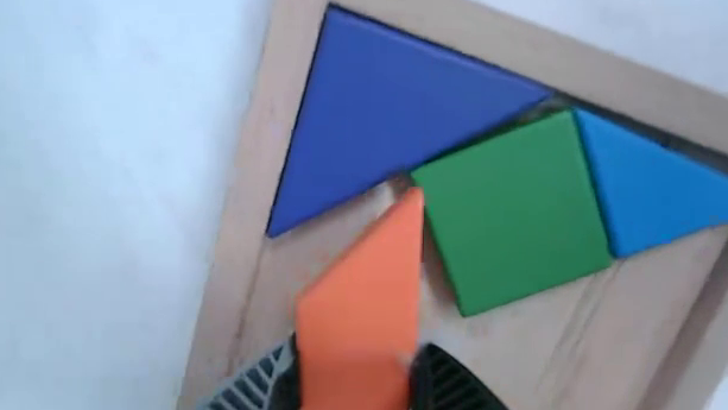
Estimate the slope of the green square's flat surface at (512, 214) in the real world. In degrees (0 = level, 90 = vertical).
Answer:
1°
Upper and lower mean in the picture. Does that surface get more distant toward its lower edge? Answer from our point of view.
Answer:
Yes
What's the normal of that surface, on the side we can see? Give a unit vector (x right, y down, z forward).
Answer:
[-0.01, 0.19, -0.98]
